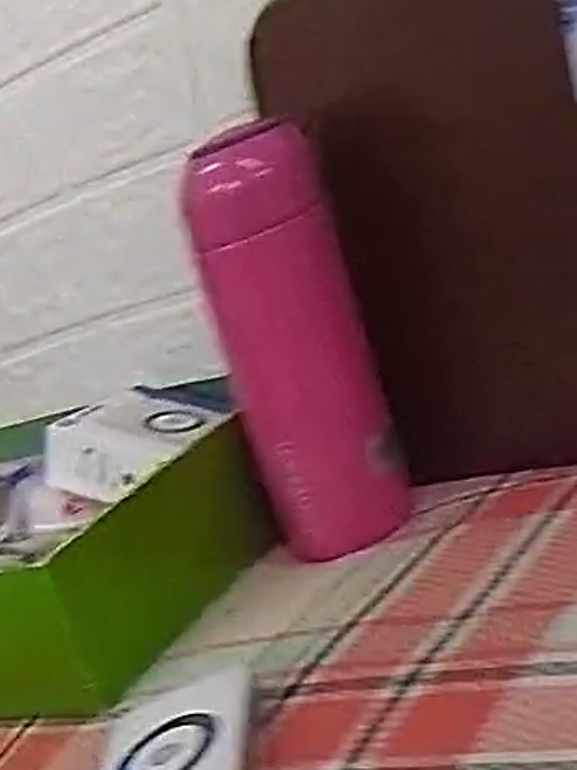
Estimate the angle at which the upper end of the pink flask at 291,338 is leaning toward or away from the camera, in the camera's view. 13° toward the camera
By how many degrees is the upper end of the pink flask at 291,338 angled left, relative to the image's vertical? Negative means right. 16
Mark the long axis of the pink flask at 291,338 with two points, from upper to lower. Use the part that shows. 235,126 and 359,549
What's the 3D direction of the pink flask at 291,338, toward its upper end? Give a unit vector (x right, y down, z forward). [-0.33, -0.91, -0.25]
